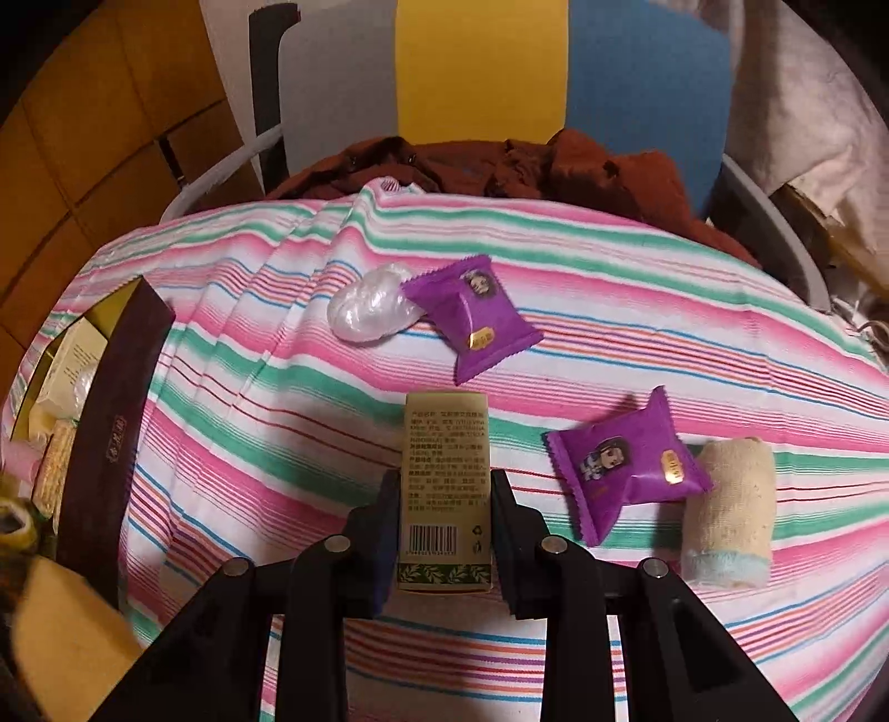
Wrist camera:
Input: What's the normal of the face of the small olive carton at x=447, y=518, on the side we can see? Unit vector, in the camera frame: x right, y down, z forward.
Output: (-0.01, -0.50, -0.86)
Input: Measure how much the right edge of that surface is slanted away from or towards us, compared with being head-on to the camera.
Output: 0°
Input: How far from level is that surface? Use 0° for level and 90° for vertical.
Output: 4°
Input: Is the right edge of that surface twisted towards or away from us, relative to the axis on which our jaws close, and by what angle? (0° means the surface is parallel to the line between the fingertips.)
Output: towards us by 1°
